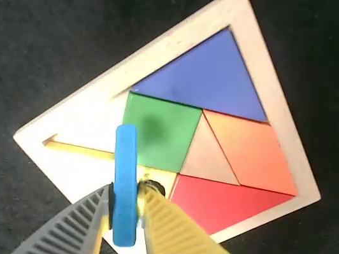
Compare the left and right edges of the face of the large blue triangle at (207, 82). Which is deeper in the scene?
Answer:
right
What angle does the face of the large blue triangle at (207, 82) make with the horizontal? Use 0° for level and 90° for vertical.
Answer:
1°
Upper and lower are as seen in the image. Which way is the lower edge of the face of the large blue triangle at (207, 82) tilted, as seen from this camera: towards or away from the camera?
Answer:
away
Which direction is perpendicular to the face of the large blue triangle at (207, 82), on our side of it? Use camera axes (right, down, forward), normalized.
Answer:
x=0.12, y=0.40, z=-0.91
